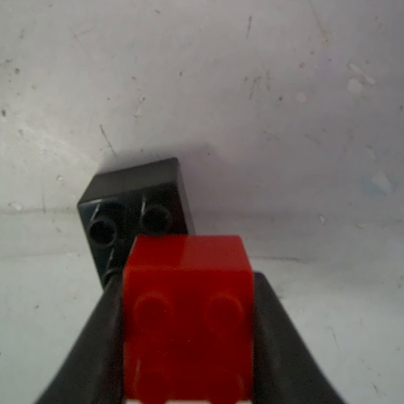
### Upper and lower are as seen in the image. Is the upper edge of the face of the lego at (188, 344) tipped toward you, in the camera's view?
yes

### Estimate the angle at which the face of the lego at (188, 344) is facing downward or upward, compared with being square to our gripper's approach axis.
31 degrees up

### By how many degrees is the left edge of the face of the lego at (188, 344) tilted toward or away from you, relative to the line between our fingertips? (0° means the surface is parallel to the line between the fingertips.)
1 degree away

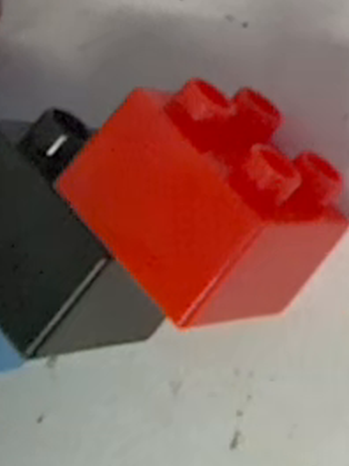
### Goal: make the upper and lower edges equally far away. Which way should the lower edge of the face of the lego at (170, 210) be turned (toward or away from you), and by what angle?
0 degrees

